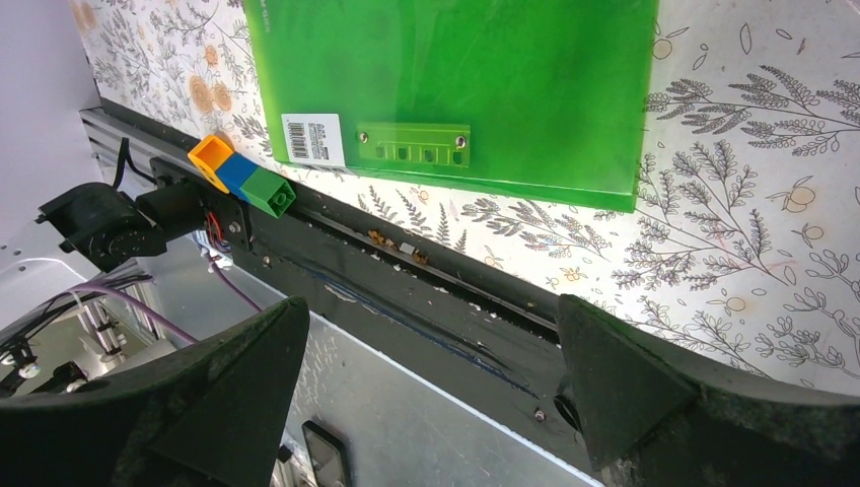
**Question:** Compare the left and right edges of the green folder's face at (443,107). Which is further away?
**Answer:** Left.

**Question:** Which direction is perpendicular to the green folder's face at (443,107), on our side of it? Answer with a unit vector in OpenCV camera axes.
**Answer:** [-0.54, 0.31, -0.78]

